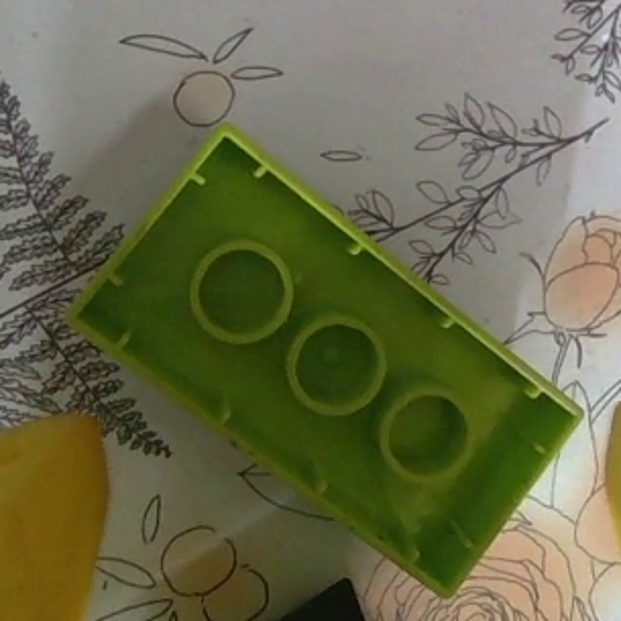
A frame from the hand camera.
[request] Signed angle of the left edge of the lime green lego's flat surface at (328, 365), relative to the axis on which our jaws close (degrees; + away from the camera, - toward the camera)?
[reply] -9
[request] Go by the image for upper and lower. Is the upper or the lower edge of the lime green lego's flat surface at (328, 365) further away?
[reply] lower
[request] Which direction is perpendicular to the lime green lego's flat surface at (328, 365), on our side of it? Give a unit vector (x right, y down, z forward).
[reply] x=0.10, y=0.17, z=-0.98
